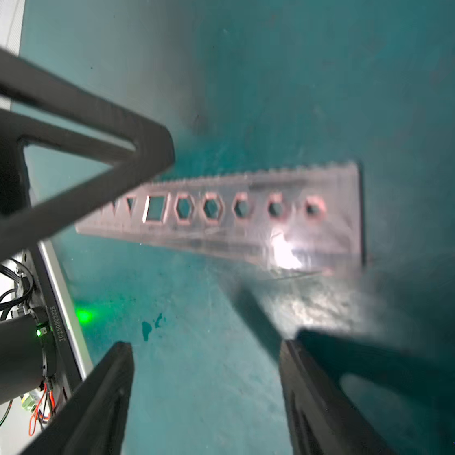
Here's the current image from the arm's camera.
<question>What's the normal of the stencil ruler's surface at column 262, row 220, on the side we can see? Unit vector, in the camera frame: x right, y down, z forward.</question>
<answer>(-0.60, 0.08, -0.79)</answer>
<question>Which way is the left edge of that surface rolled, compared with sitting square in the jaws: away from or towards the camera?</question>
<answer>Away</answer>
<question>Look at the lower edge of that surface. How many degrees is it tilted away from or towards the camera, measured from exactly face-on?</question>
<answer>4 degrees away</answer>
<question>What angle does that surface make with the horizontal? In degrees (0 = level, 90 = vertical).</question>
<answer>0 degrees</answer>
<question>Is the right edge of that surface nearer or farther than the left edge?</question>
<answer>Nearer</answer>
